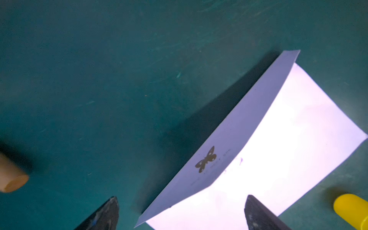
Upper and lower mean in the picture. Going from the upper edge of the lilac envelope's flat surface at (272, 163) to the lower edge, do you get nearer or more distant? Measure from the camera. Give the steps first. Normal (right, down, forward): (-0.08, 0.14, -0.99)
Result: more distant
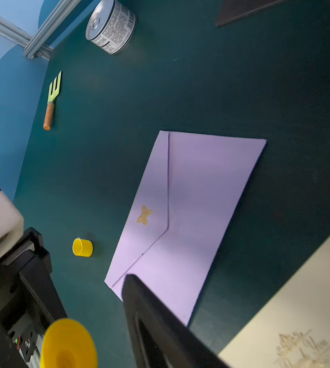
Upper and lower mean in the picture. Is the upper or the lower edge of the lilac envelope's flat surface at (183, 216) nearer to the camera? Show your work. Normal (right, down, forward): (-0.52, -0.23, -0.82)
Result: lower
